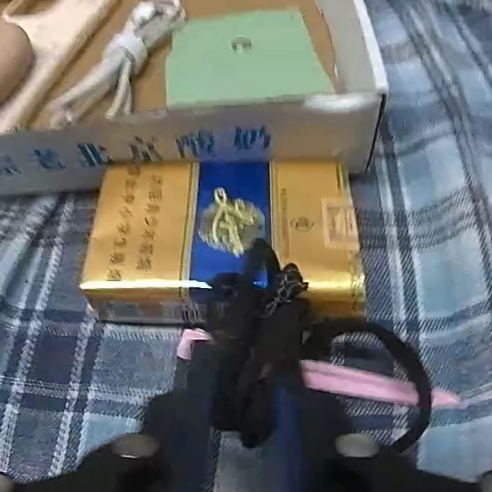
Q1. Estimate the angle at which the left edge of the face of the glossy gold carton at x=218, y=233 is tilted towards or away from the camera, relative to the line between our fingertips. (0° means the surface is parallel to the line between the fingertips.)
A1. 1 deg away.

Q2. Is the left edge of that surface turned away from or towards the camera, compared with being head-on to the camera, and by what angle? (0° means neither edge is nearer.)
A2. 3 deg away.

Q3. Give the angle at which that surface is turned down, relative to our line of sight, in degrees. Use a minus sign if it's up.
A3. -35

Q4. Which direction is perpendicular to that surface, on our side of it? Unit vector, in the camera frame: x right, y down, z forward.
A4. [0.00, -0.55, -0.83]

